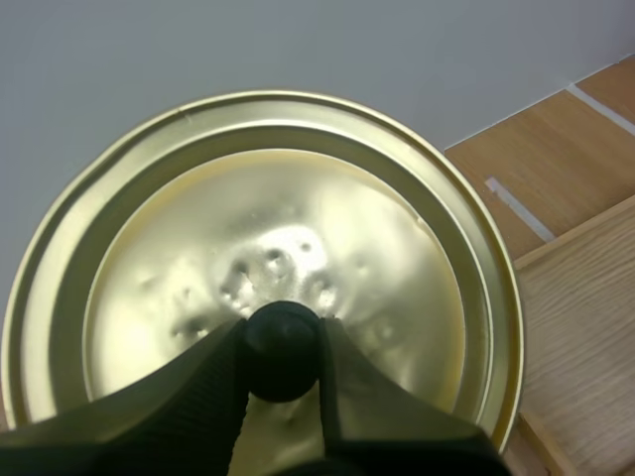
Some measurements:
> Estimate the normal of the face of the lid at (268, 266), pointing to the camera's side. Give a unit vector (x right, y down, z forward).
x=0.02, y=-0.13, z=-0.99
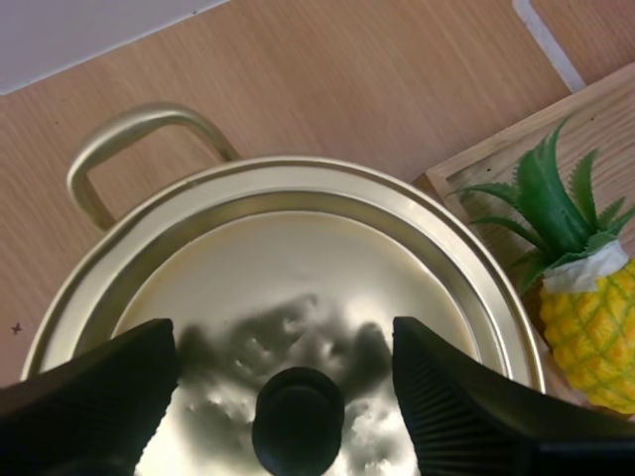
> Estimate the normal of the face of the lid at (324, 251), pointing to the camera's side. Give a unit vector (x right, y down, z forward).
x=0.08, y=-0.22, z=-0.97
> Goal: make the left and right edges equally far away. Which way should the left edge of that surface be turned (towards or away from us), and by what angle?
turn it away from us by 6°
